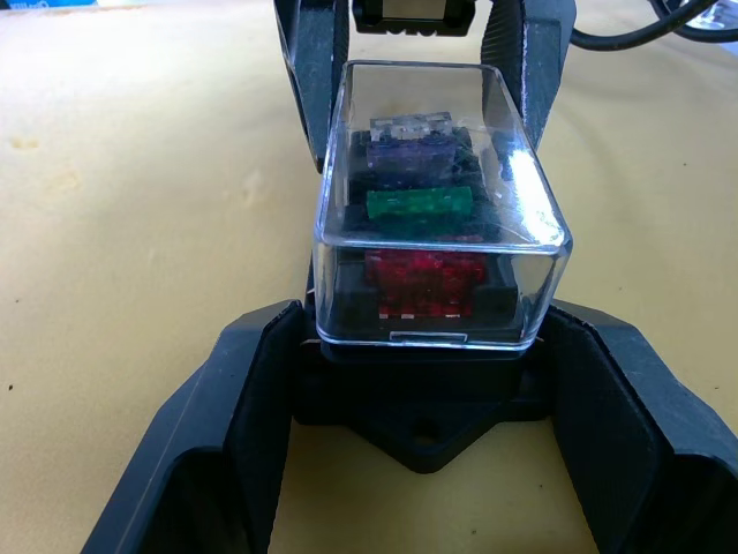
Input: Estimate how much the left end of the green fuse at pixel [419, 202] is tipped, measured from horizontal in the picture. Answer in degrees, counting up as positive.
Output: -3
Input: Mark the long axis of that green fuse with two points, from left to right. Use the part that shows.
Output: [367, 204] and [472, 200]
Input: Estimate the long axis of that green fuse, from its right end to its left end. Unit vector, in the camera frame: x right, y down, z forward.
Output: x=-1.00, y=0.04, z=0.05
